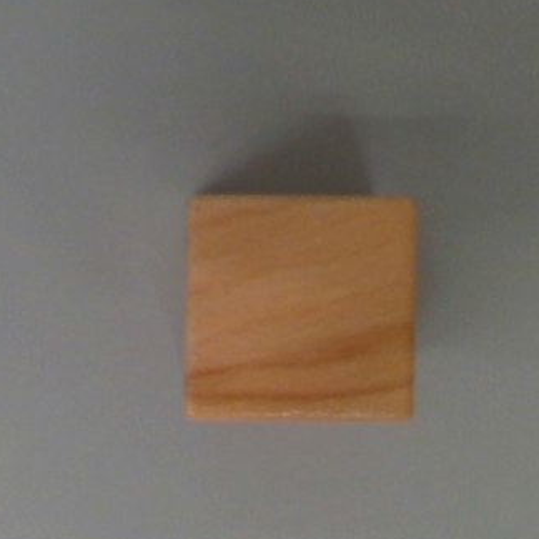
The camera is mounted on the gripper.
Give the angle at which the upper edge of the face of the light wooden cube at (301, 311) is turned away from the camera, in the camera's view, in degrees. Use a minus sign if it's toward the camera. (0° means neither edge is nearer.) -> -8
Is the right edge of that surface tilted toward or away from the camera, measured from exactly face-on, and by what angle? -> 7° away
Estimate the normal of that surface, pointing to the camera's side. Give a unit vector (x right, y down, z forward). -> [0.09, 0.09, -0.99]
